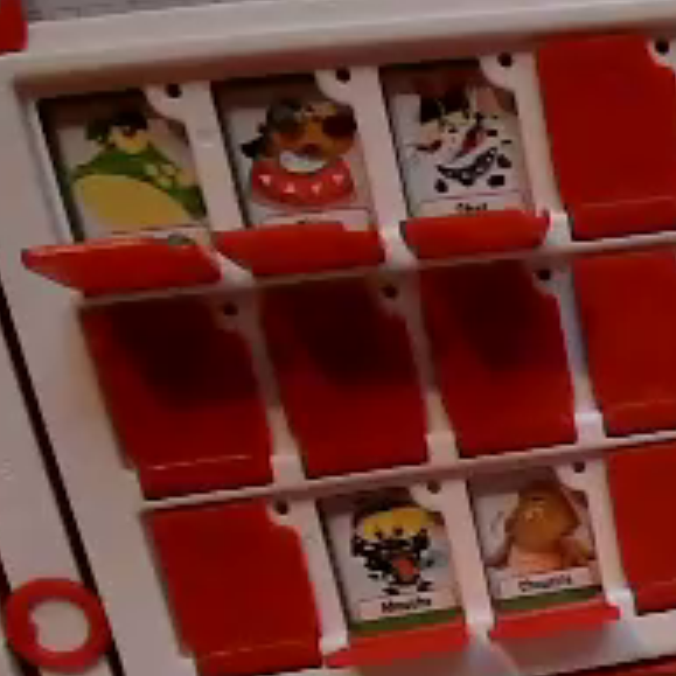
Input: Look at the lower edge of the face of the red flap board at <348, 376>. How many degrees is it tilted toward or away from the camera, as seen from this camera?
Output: 1° toward
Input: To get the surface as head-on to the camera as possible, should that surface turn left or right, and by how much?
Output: turn it 6° right
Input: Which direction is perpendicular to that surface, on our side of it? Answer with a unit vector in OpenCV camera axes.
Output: [-0.11, -0.05, -0.99]
